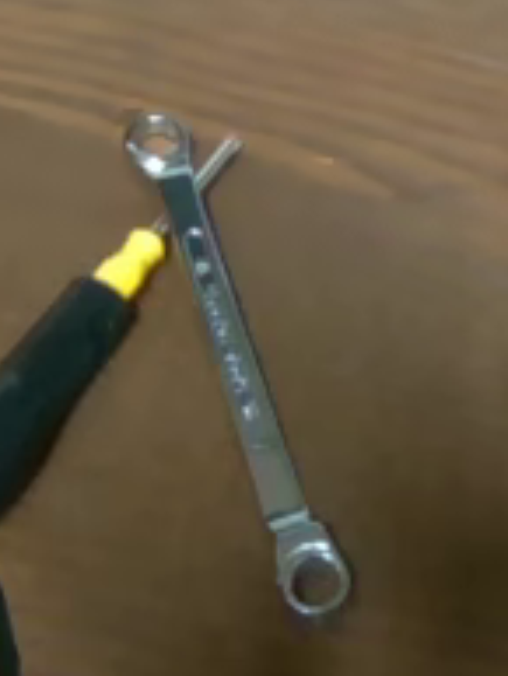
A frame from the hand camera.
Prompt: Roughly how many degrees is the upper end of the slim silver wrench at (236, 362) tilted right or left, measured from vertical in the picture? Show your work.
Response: Ends: upper (152, 110); lower (323, 616)
Result: left by 19 degrees

